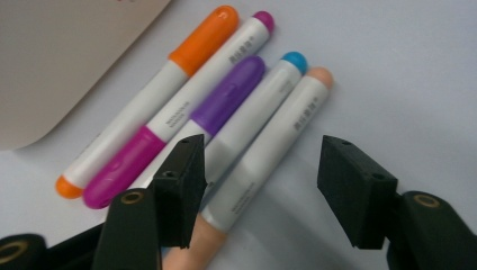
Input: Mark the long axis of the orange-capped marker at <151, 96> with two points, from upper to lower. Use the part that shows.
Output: <234, 9> and <59, 194>
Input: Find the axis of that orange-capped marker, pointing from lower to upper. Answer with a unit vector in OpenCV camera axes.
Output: (0.64, -0.75, 0.15)
